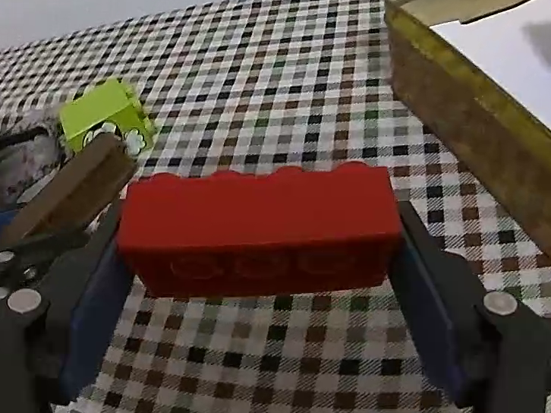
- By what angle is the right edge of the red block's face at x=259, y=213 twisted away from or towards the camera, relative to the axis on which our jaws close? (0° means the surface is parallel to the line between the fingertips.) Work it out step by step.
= Normal (right, down, forward): [-0.05, -0.53, -0.85]
Line between the fingertips: [1.00, 0.00, 0.04]
Result: towards by 4°
